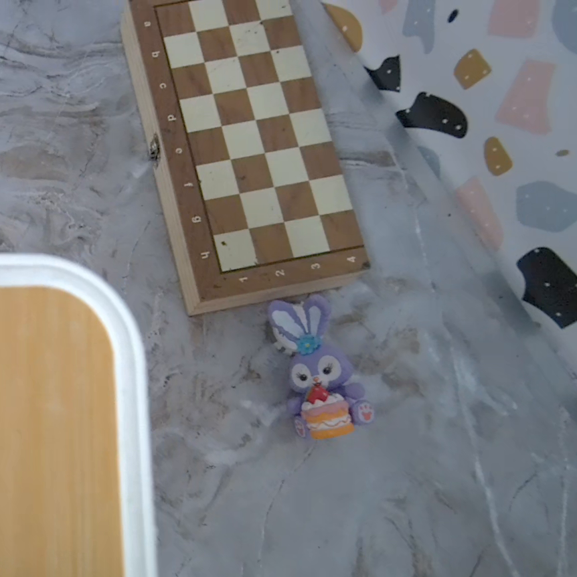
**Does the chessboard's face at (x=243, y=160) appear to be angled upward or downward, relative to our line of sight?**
up

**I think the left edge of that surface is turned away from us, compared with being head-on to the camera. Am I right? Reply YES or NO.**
NO

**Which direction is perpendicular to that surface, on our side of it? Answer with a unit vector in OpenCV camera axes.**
[0.47, -0.35, -0.81]

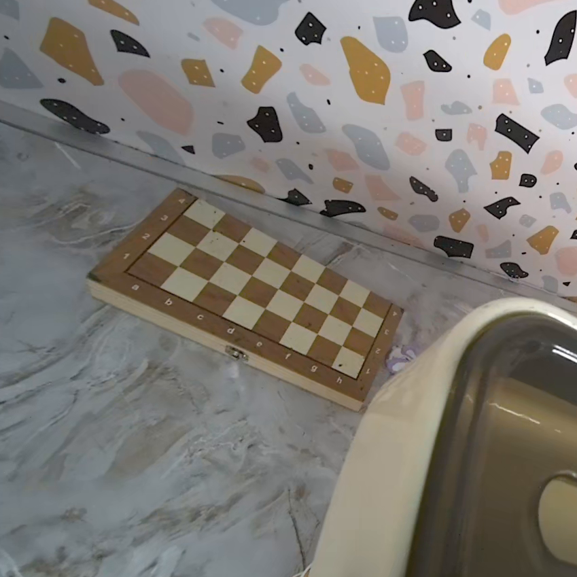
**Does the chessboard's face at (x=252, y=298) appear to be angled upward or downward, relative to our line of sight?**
up

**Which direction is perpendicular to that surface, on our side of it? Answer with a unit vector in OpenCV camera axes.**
[0.14, -0.52, -0.84]

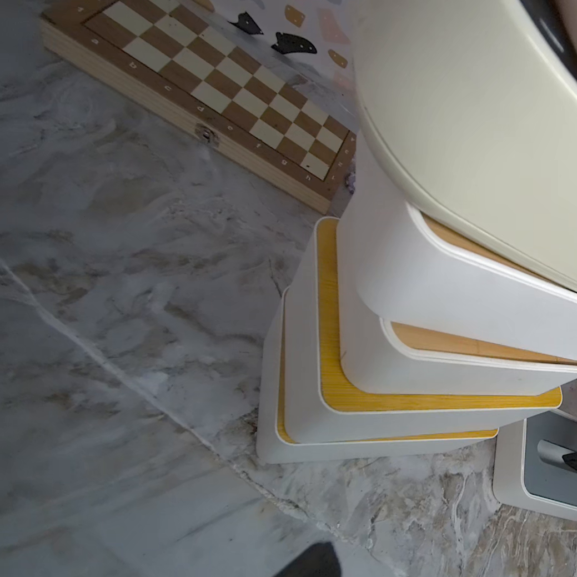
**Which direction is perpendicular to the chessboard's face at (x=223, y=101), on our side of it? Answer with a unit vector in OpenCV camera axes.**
[0.24, -0.45, -0.86]

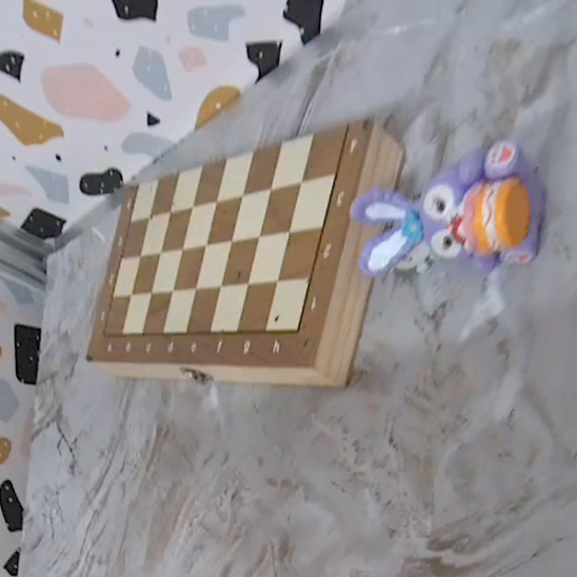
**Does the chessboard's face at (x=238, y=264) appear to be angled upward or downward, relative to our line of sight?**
up

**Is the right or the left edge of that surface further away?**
left

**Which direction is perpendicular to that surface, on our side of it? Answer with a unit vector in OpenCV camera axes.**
[-0.68, -0.41, -0.61]

